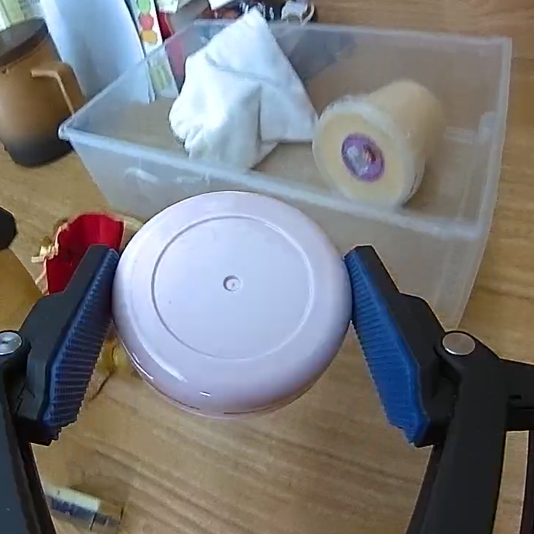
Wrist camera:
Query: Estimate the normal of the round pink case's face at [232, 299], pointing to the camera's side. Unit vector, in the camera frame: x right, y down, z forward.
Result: [0.07, -0.33, -0.94]
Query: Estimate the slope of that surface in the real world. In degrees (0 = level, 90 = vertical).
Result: 21°
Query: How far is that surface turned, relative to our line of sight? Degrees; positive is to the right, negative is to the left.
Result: 0
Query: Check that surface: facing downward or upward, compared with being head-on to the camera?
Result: Upward
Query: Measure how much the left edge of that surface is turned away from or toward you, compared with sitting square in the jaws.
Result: Away from me by 1°
